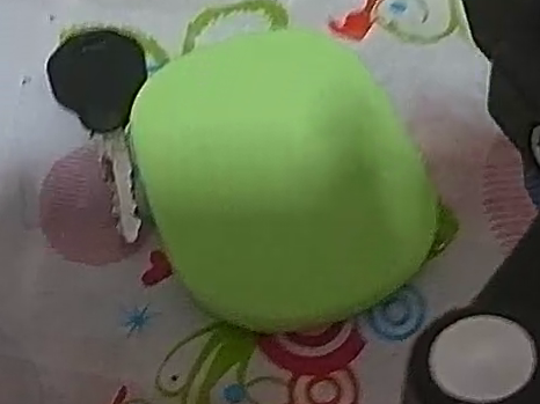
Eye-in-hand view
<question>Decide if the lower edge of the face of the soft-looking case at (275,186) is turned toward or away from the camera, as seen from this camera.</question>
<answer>Toward.</answer>
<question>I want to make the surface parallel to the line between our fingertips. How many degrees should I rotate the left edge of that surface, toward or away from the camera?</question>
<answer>Turn it toward the camera by 2 degrees.</answer>
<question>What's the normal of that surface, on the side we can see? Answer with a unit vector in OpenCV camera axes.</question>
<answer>(0.03, -0.41, -0.91)</answer>
